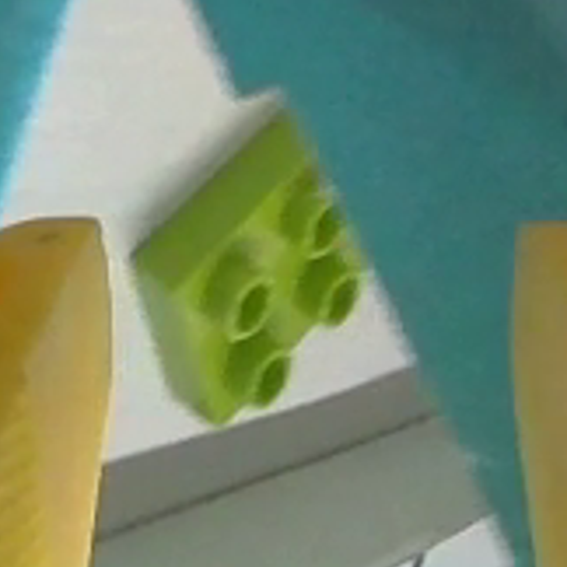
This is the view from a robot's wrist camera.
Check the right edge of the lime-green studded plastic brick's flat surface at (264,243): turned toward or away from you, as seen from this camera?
away
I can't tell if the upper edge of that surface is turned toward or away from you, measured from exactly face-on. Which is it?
toward
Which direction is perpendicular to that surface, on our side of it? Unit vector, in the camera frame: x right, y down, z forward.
[0.69, 0.42, -0.59]
